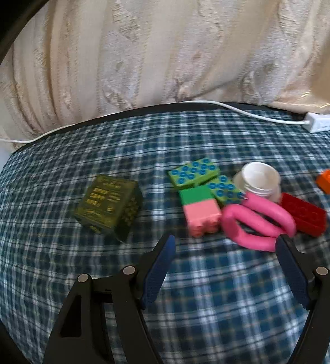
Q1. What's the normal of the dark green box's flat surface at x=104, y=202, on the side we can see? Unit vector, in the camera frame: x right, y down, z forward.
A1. x=-0.16, y=-0.67, z=-0.72

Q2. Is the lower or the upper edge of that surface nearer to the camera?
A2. lower

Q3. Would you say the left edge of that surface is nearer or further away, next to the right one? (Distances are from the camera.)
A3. further away

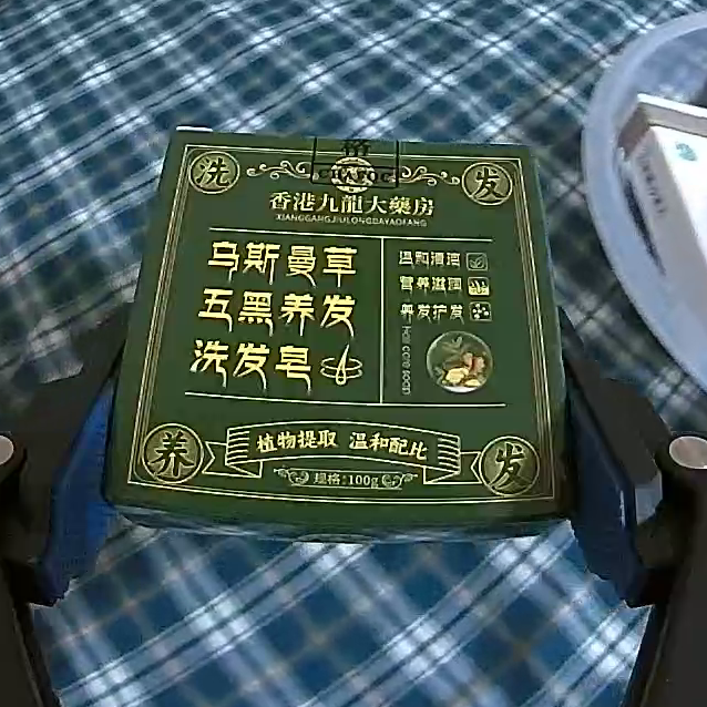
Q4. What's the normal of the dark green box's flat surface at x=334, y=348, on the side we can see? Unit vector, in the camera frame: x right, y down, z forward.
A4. x=0.04, y=-0.30, z=-0.95

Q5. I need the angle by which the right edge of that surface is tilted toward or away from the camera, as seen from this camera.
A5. 1° away

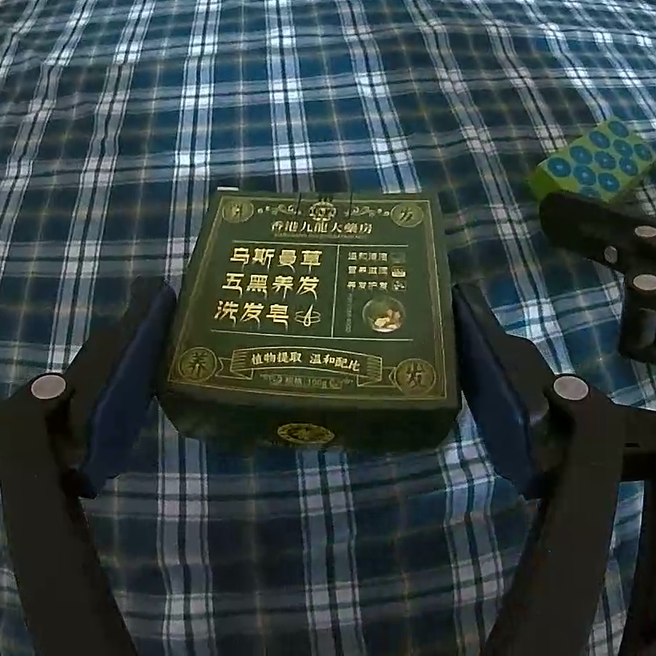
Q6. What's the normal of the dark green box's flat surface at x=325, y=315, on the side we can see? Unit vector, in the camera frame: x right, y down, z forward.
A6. x=0.01, y=-0.37, z=-0.93

